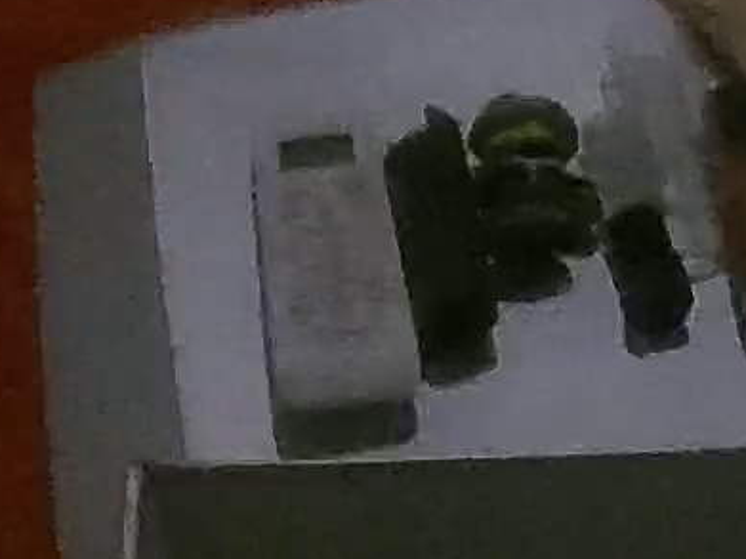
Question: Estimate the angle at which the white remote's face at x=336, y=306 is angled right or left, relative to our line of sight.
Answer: Left by 14°.

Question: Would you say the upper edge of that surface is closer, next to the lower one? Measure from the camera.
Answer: No.

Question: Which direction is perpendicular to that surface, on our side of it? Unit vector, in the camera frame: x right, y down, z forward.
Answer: x=-0.19, y=-0.56, z=-0.81

